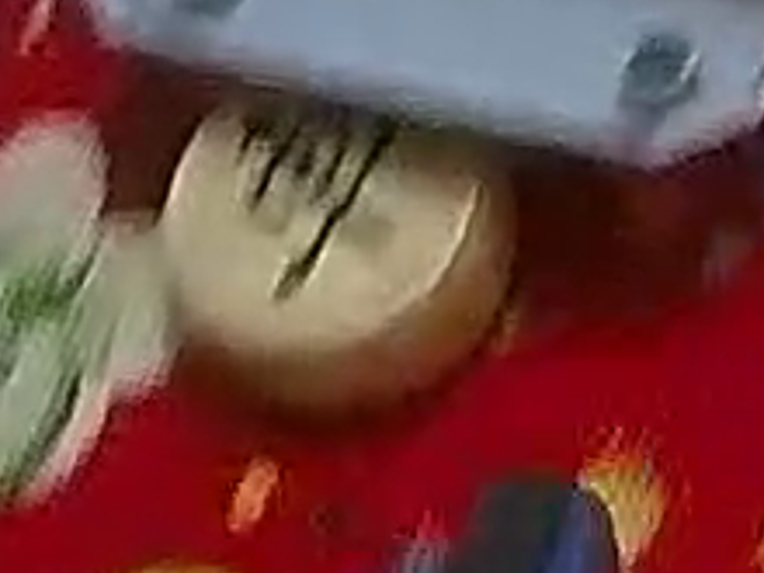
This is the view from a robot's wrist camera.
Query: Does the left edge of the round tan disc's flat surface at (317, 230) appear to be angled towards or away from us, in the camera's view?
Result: Away from us
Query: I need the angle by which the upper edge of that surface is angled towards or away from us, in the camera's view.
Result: 30° away from us
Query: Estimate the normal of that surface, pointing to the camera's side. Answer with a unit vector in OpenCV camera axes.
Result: (-0.28, -0.45, -0.85)
